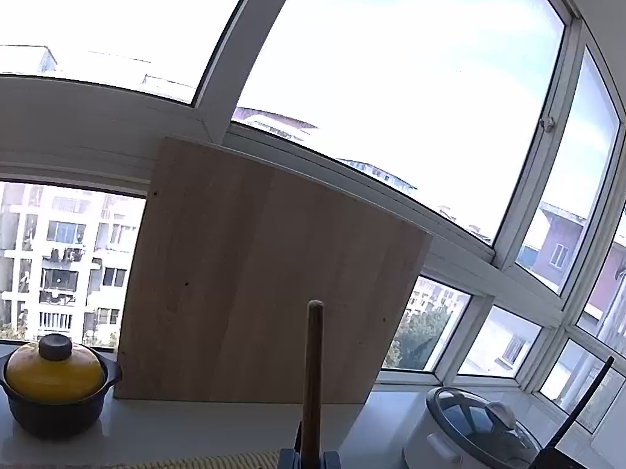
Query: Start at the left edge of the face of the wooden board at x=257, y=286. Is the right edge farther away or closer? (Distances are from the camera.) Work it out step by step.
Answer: Normal (right, down, forward): (0.49, 0.18, -0.85)
Result: Farther away.
